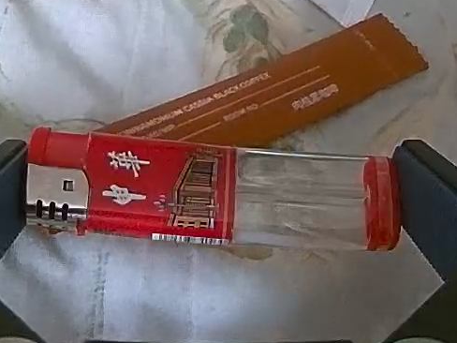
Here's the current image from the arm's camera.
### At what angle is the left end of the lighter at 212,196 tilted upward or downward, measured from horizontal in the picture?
Up by 5 degrees.

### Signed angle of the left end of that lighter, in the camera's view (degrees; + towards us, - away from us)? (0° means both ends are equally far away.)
1

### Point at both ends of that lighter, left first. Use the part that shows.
24,174 and 401,208

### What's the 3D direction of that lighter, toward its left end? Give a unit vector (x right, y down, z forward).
[-1.00, -0.09, -0.04]

